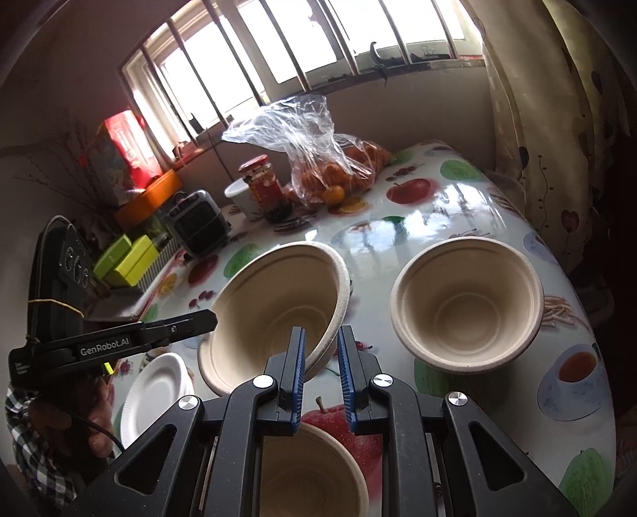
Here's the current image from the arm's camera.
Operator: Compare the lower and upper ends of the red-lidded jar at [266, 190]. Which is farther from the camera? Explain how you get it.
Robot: Ends: upper [251, 159]; lower [282, 220]
Axis, lower to upper (right, down, forward): x=-0.34, y=-0.74, z=-0.58
Result: Lower.
